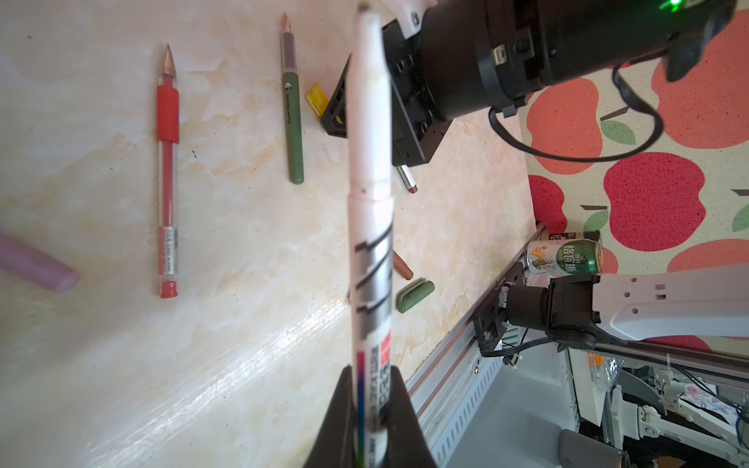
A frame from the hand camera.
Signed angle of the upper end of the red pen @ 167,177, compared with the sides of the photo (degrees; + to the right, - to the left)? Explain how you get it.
Ends: upper 168,44; lower 168,298
Result: 0
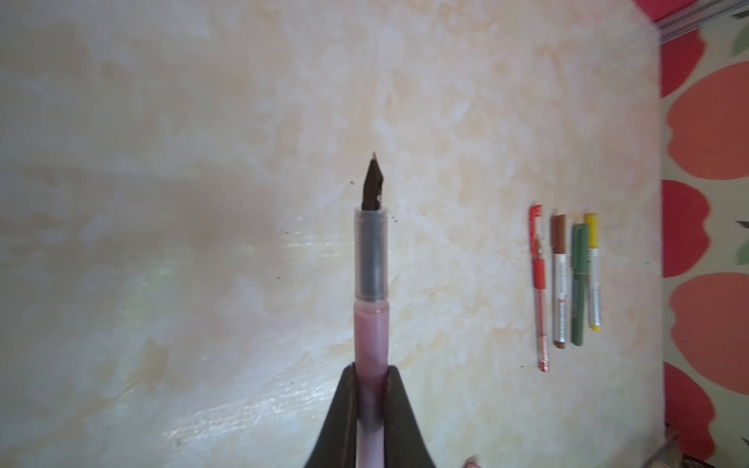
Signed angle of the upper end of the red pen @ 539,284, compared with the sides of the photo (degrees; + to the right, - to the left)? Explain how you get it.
Ends: upper 534,205; lower 544,372
Result: -3
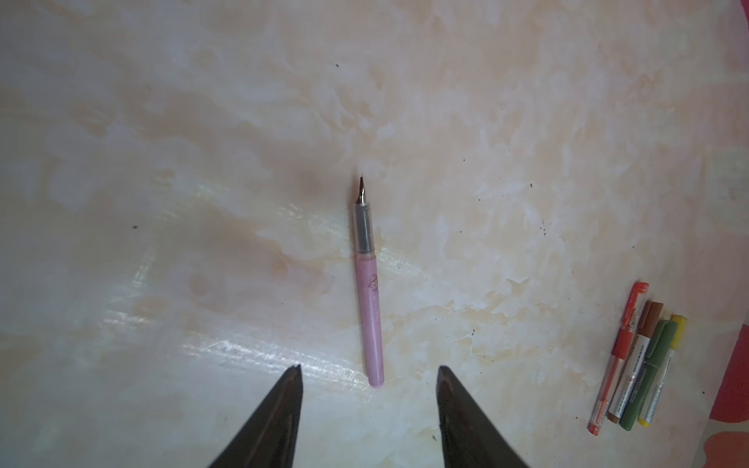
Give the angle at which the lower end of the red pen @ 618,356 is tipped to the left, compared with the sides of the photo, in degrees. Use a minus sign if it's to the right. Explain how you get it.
Ends: lower 593,434; upper 641,281
Result: 18
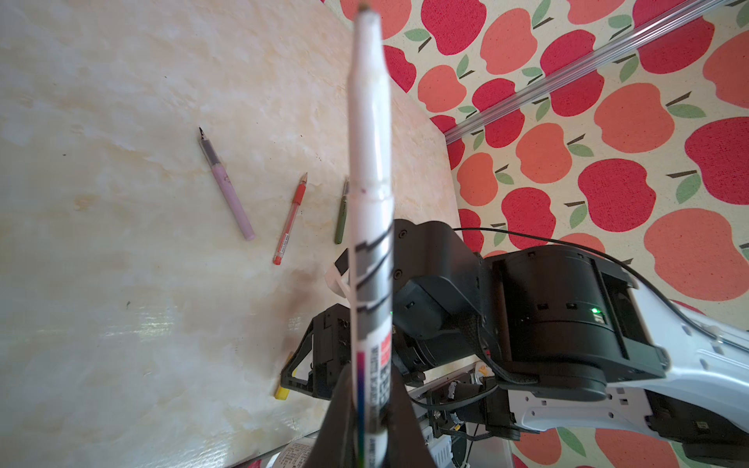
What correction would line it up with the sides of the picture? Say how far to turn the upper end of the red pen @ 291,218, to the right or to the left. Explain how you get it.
Ends: upper 306,172; lower 275,264
Result: Turn it to the left by 18 degrees
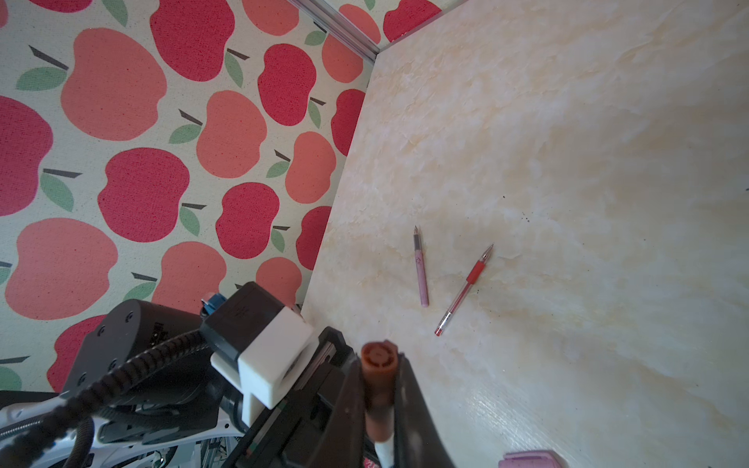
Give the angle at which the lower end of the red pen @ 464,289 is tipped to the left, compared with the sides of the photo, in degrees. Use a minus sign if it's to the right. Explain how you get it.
Ends: lower 435,335; upper 493,244
Result: 33
